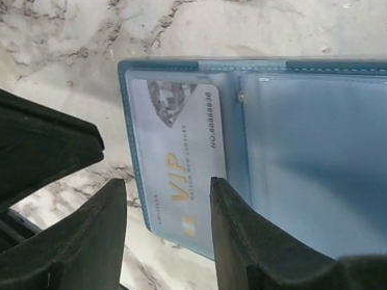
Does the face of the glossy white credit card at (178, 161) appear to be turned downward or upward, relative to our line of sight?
Down
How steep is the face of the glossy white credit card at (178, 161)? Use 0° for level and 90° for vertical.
1 deg
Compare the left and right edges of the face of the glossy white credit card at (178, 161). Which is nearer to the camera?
Right
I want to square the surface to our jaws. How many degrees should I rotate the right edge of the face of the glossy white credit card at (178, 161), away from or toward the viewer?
Turn it 43 deg away from the viewer
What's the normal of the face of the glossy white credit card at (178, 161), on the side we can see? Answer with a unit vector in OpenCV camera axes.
(-0.66, 0.32, -0.68)
